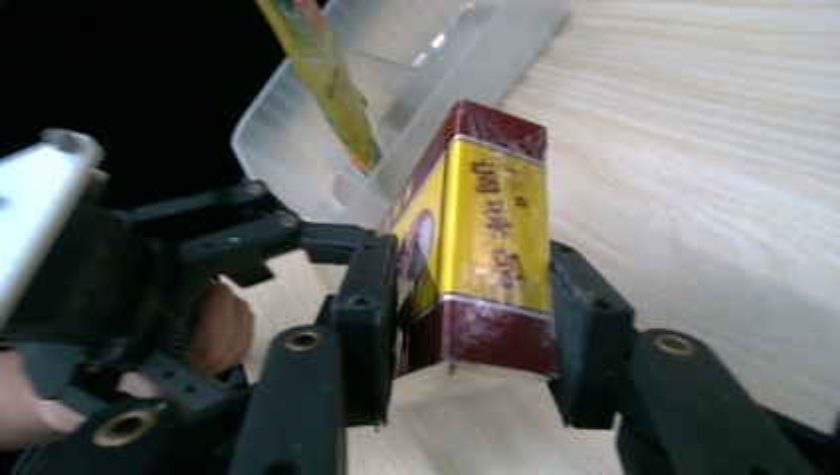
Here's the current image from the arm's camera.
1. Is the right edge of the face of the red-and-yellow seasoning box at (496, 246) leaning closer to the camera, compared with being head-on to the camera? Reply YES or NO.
NO
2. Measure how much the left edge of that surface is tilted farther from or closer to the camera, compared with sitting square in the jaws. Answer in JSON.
{"direction": "closer", "degrees": 16}
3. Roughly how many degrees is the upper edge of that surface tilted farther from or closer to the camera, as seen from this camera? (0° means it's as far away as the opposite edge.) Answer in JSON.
{"direction": "farther", "degrees": 23}
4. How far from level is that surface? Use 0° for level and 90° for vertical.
56°
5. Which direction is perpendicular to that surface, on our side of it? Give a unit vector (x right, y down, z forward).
(0.29, -0.37, -0.88)
